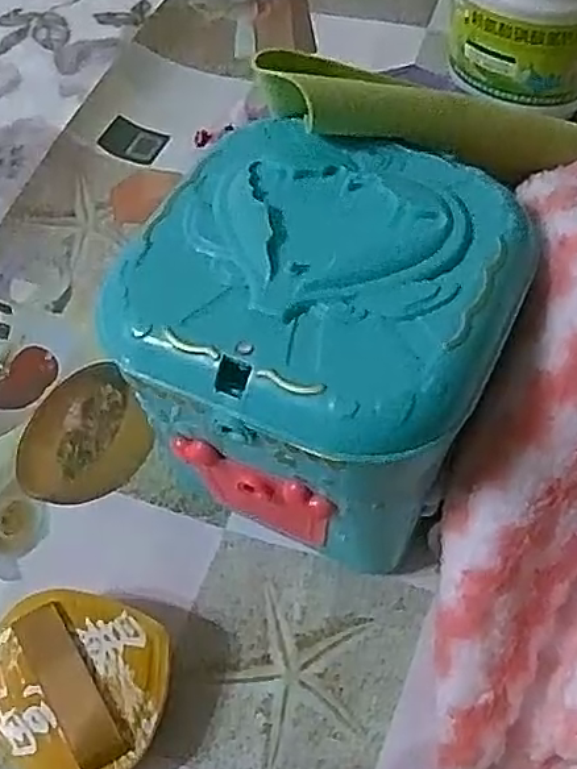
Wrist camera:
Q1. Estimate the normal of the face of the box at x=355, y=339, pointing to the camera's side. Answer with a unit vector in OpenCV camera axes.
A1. x=-0.09, y=-0.48, z=-0.87

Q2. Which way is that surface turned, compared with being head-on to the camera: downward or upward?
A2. Up.

